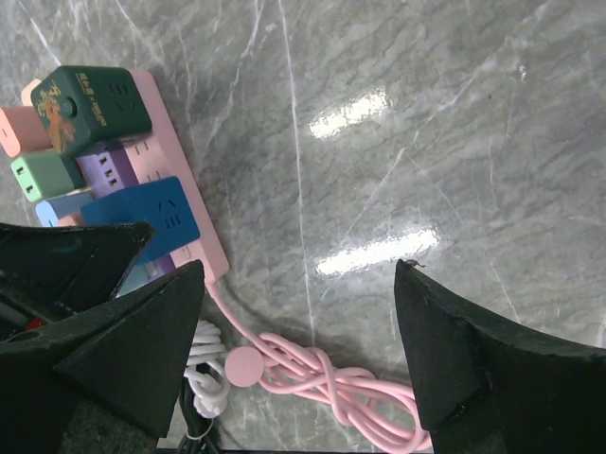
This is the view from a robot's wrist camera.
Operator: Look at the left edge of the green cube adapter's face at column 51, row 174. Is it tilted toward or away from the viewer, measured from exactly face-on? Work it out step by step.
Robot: Normal (right, down, forward): [0.83, -0.21, -0.51]
Result: toward
